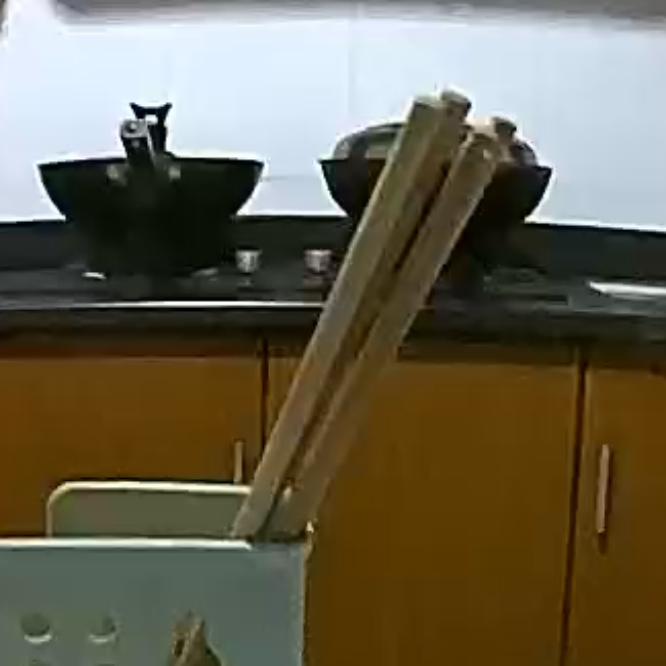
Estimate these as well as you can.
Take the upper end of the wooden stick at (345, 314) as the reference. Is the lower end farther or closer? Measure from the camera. Farther
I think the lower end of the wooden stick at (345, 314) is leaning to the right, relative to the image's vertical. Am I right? No
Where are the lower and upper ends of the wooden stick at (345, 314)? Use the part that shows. (243, 539) and (450, 92)
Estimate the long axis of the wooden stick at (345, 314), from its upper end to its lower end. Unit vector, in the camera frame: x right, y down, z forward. [-0.37, 0.82, 0.45]
